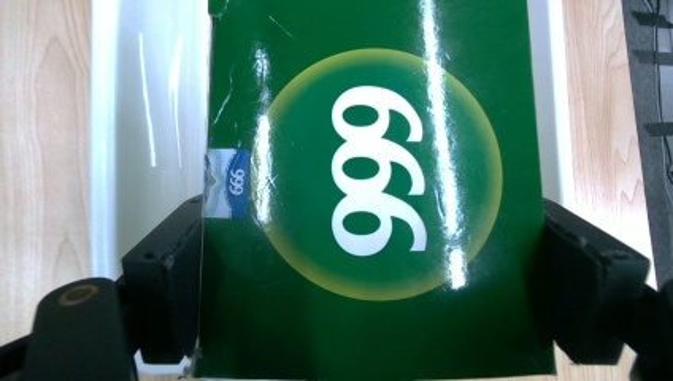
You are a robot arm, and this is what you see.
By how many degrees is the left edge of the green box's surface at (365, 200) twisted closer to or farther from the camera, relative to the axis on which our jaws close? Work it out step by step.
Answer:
Normal (right, down, forward): [0.02, -0.05, -1.00]
Line between the fingertips: [1.00, 0.01, 0.01]
Result: 1 degree closer.
